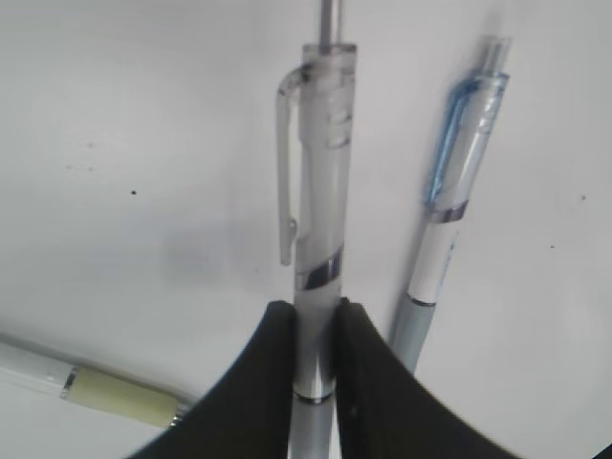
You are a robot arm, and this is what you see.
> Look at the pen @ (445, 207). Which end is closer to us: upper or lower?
Upper.
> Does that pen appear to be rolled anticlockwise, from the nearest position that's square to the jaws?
No.
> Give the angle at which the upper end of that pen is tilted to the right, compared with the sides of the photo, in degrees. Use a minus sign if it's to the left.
15
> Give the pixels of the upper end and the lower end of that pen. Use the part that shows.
(492, 35) and (403, 369)
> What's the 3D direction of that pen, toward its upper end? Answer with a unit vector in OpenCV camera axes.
(0.17, -0.93, -0.32)
